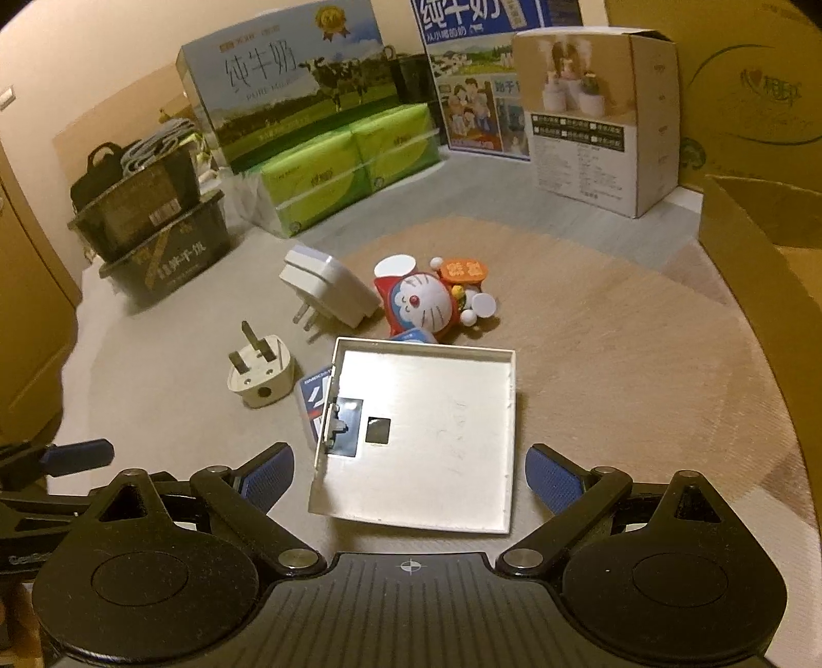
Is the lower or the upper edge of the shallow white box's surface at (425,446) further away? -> upper
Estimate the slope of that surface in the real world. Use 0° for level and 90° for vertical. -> 18 degrees
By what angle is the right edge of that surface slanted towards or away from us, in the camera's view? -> 4 degrees towards
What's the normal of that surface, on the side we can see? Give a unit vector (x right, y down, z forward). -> [-0.11, -0.52, -0.85]
